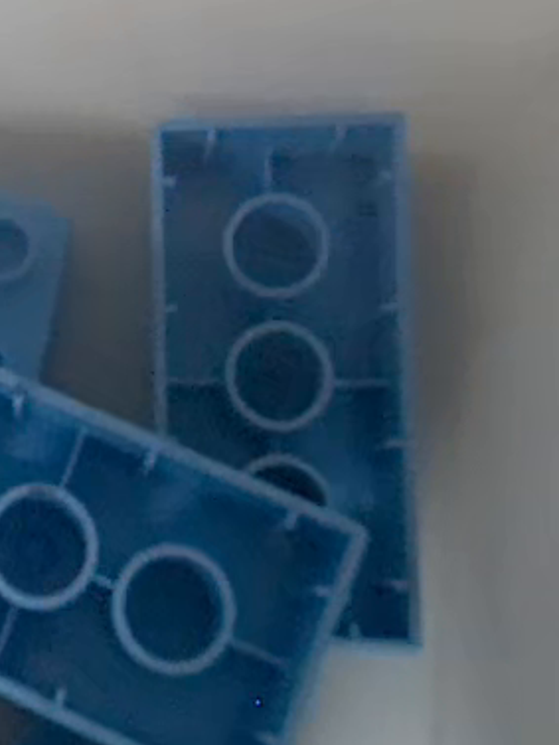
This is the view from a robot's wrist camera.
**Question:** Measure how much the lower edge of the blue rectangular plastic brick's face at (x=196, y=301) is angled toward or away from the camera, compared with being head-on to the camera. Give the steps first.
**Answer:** Normal (right, down, forward): [0.00, -0.02, -1.00]
Result: 4 degrees toward

